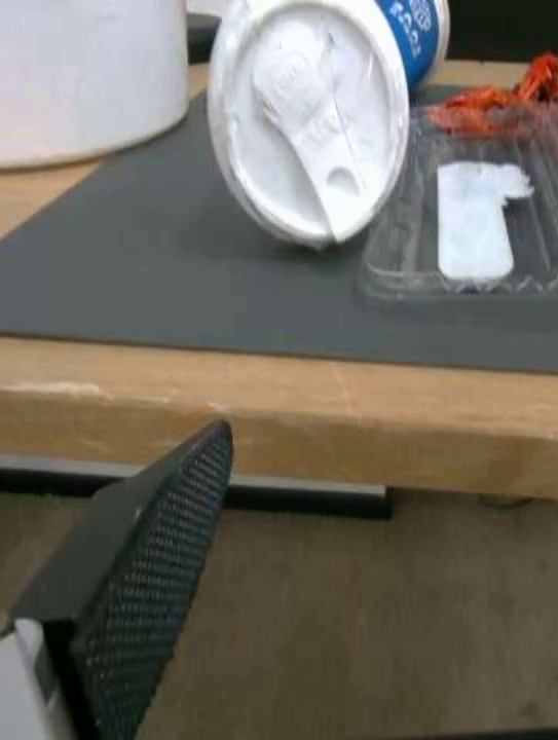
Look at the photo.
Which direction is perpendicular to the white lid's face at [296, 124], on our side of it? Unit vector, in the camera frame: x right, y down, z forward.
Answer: (-0.05, 0.42, -0.90)
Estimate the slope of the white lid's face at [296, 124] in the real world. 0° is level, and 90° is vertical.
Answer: 80°.
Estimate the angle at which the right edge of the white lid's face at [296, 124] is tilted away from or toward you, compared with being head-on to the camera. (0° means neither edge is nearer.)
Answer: Toward by 1°.
